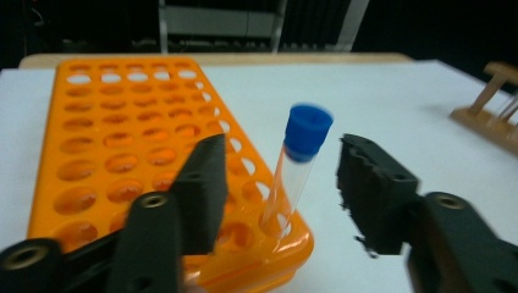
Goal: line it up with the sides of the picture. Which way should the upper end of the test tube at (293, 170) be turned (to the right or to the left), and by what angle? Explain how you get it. Ends: upper (314, 105); lower (270, 236)
Result: turn it to the left by 19 degrees
